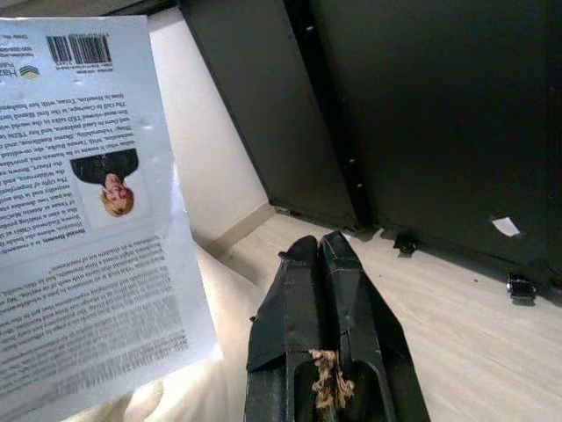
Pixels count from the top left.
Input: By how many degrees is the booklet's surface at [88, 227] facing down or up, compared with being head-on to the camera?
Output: 9 deg down
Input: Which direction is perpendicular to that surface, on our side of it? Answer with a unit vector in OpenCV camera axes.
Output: x=0.58, y=0.11, z=-0.81
